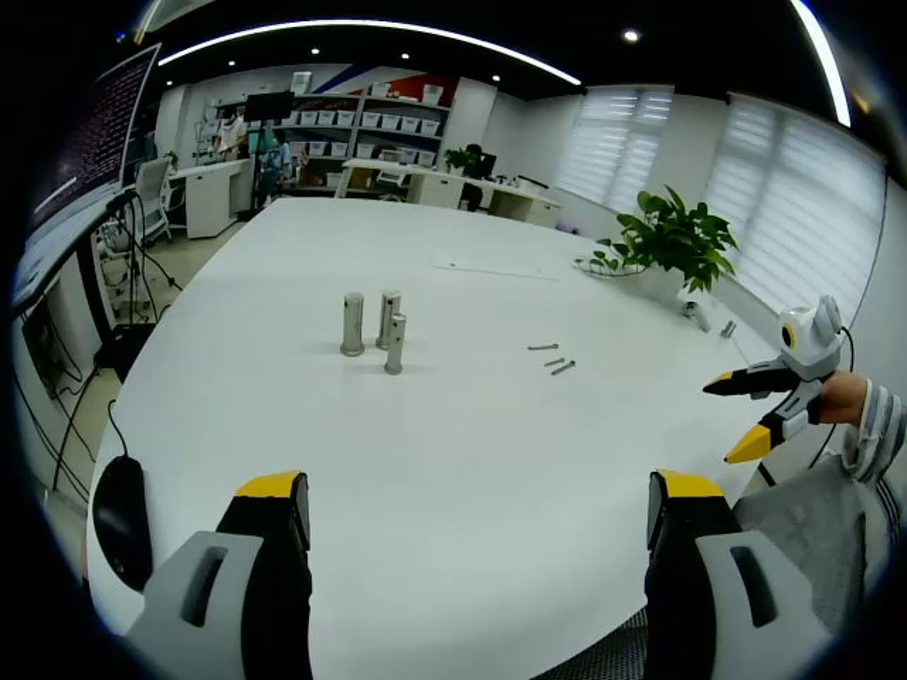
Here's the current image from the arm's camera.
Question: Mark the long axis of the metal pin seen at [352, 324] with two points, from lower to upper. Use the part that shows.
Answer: [351, 356] and [354, 293]

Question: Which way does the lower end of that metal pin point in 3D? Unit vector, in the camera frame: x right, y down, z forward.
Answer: (-0.19, 0.88, 0.43)

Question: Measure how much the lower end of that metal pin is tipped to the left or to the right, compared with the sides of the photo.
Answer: 3° to the left

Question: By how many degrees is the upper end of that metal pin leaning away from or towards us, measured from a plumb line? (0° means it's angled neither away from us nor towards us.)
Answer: 9° away from us

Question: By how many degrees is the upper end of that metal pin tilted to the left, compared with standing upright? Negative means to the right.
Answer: 0

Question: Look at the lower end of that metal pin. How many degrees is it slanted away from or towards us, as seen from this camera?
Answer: 26° away from us

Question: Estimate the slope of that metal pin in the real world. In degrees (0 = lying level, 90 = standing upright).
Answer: 81°

